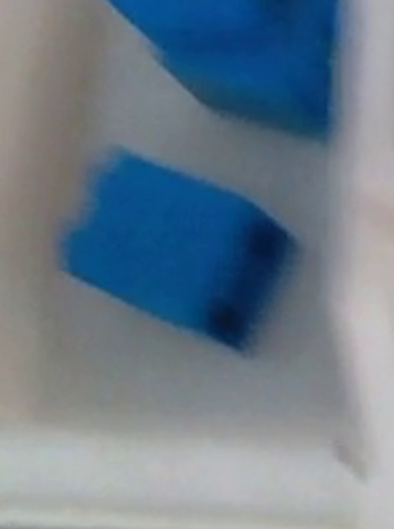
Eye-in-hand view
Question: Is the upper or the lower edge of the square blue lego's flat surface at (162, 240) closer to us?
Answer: lower

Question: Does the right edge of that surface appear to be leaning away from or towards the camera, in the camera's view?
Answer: towards

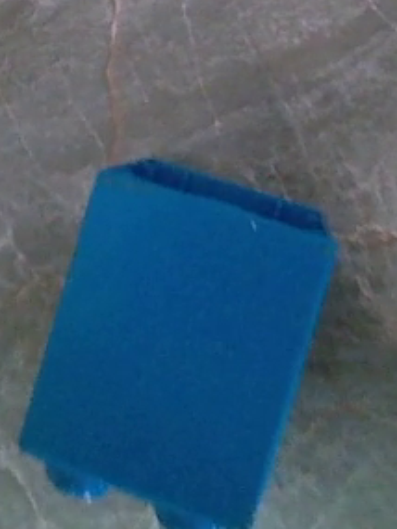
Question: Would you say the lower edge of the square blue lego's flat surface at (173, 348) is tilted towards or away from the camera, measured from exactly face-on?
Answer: away

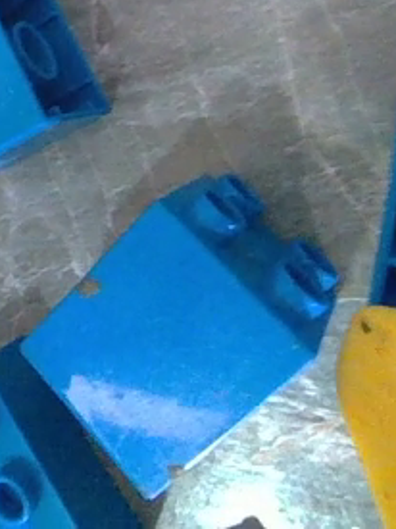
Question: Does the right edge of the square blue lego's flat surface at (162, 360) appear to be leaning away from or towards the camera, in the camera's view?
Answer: towards

